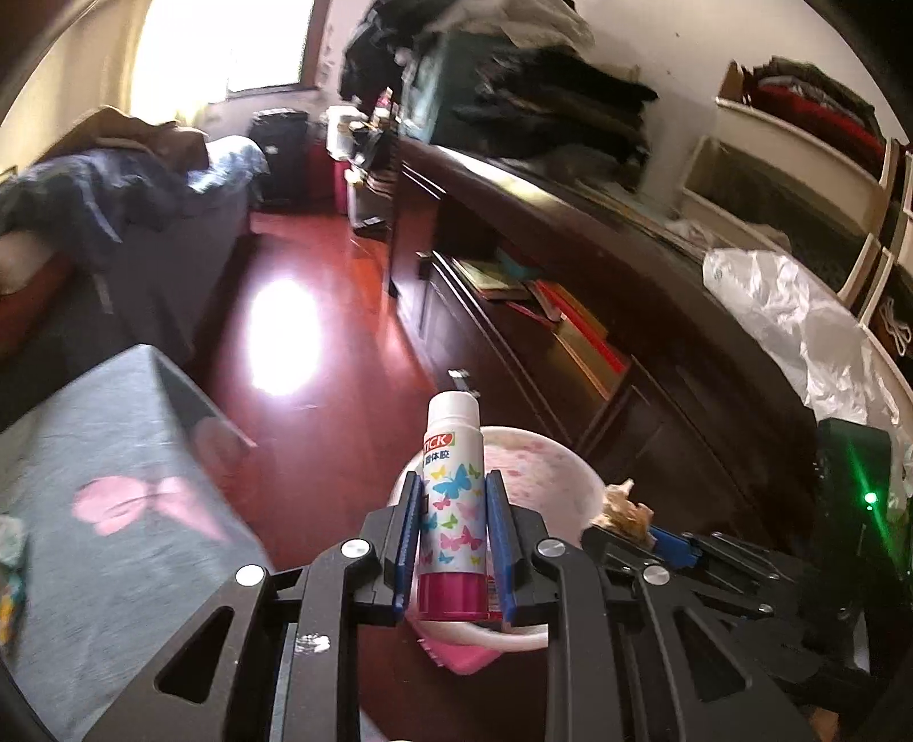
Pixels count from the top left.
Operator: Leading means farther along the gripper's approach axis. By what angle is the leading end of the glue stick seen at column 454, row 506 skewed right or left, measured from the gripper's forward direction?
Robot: 2° right
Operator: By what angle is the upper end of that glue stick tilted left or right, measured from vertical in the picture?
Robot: 1° right
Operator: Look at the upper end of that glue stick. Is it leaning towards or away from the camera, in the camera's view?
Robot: away
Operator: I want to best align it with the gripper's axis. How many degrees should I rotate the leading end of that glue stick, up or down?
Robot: turn it 36° down
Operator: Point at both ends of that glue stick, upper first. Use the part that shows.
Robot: column 456, row 391 and column 451, row 620
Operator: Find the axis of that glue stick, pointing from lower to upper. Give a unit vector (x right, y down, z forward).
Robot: x=0.01, y=-0.74, z=0.68
